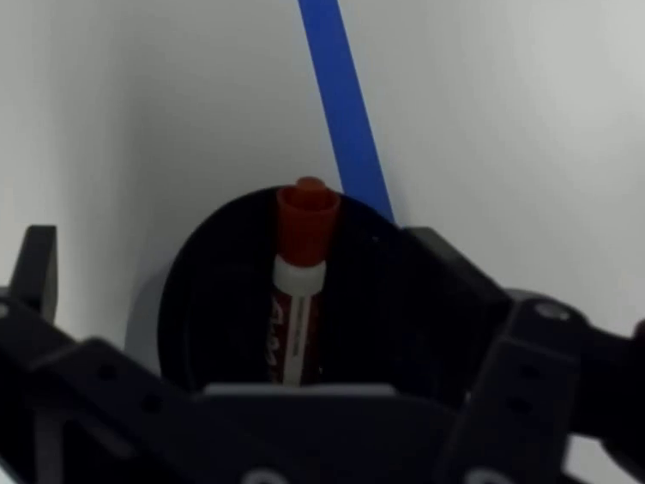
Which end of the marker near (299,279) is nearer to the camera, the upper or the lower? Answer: upper
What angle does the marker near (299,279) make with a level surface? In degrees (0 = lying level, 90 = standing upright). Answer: 48 degrees
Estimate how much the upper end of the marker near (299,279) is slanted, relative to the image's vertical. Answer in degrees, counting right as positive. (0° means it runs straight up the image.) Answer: 8
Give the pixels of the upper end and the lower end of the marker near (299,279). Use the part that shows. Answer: (313,177) and (285,384)
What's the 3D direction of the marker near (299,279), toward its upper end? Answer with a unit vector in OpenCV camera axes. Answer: [0.13, -0.80, -0.58]
